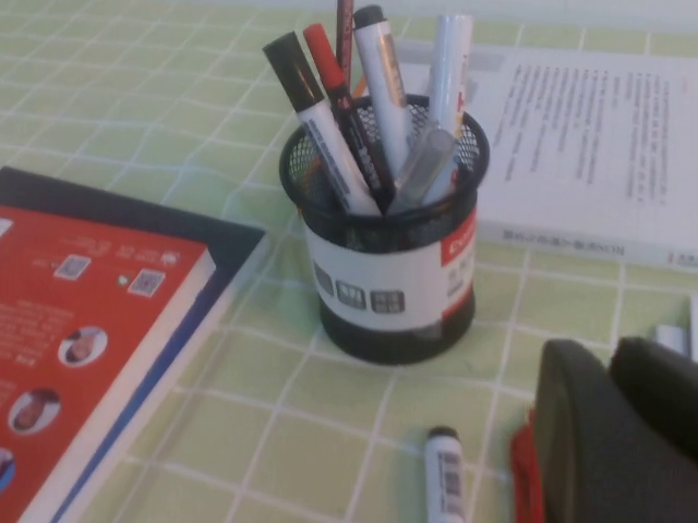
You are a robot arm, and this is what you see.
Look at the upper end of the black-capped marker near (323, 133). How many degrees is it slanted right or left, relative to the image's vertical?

left by 26 degrees

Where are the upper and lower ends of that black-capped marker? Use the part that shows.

(277, 39) and (366, 221)

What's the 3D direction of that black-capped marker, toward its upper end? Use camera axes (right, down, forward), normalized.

x=-0.44, y=-0.86, z=-0.25

